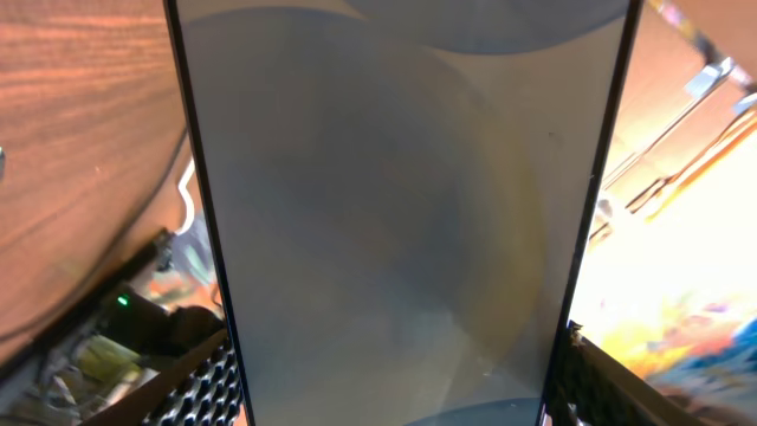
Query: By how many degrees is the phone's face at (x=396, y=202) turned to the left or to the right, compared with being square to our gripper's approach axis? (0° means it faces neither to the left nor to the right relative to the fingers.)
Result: left by 1°
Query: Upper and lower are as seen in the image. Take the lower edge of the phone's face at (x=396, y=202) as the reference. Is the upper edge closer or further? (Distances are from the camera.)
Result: closer
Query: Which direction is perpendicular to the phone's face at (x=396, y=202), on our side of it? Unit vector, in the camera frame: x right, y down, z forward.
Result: (-0.02, 0.36, -0.93)
